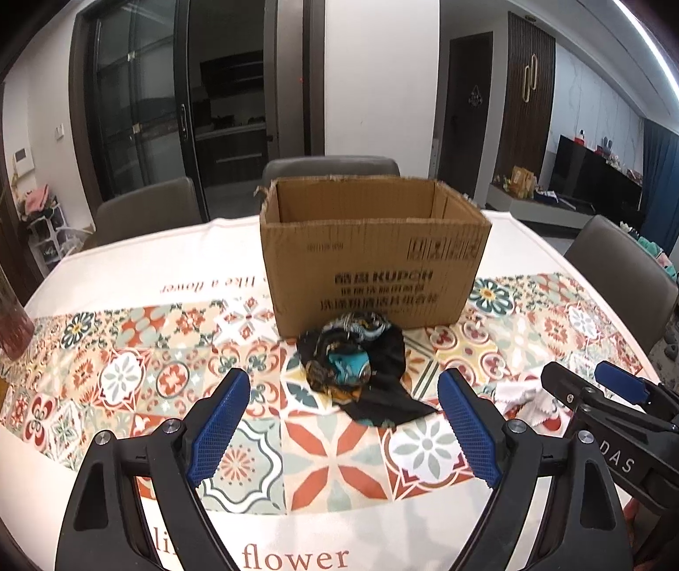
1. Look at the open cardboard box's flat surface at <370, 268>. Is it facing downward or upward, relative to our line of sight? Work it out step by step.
Normal (right, down, forward): [0.10, 0.63, -0.77]
Result: Down.
